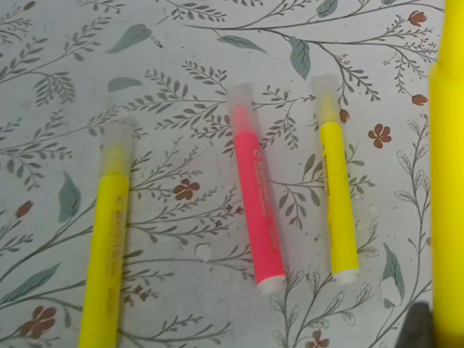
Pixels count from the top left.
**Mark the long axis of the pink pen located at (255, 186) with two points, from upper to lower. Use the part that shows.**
(237, 84) and (273, 292)

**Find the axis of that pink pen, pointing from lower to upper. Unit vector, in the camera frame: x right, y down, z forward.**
x=-0.16, y=-0.88, z=0.45

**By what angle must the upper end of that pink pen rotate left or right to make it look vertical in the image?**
Turn it right by 10°

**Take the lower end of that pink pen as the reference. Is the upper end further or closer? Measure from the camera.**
Further

